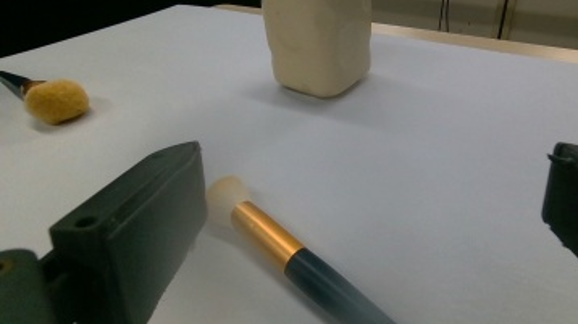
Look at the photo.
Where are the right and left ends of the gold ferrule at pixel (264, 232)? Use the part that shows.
(293, 257) and (235, 207)
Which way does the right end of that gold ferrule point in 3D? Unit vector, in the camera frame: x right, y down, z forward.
[0.67, 0.44, -0.60]
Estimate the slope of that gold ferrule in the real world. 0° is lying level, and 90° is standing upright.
4 degrees.
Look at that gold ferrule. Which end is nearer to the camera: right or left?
The right end.
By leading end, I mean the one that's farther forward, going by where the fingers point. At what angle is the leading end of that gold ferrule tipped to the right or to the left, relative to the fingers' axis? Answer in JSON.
{"direction": "left", "degrees": 50}
